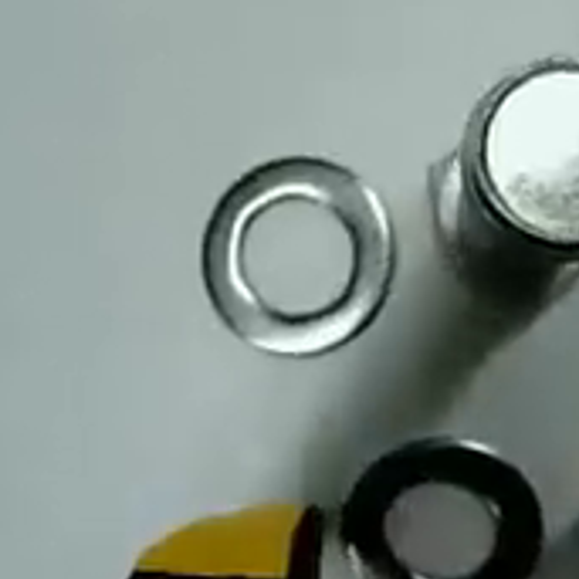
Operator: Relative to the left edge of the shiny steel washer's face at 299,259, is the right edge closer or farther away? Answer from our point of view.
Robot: Closer.
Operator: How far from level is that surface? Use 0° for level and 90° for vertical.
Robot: 0 deg.
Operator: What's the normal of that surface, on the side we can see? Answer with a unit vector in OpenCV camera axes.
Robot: (-0.24, 0.02, -0.97)
